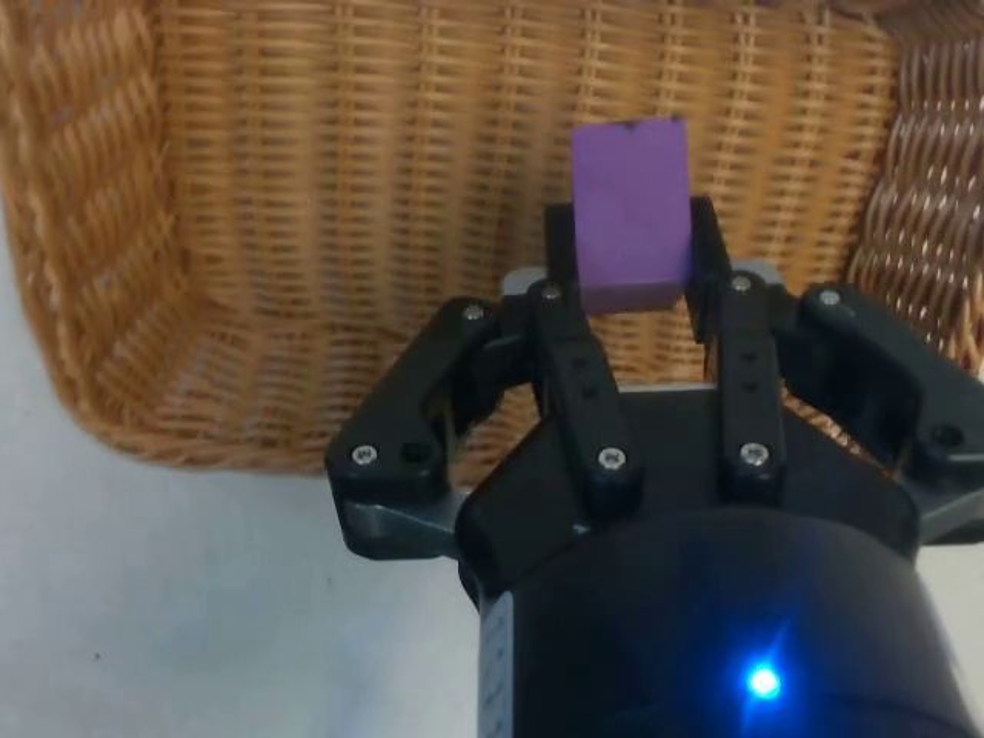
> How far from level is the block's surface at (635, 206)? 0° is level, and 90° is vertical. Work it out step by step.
Normal (right, down, forward): x=-0.05, y=-0.08, z=-1.00
Up: x=-0.04, y=0.55, z=-0.84
Result: 38 deg
